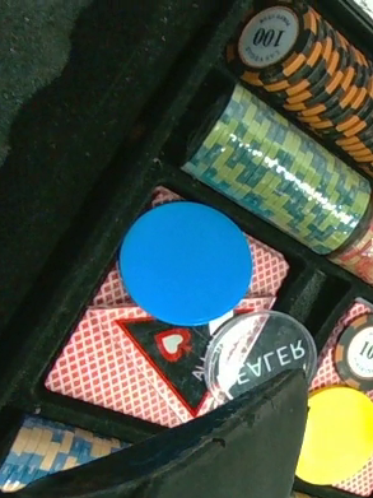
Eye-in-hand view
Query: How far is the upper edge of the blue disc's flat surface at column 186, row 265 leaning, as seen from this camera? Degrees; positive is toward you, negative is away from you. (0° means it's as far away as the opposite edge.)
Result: 0
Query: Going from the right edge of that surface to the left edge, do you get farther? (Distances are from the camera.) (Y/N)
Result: N
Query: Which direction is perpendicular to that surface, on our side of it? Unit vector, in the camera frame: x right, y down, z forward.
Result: [0.16, -0.03, -0.99]
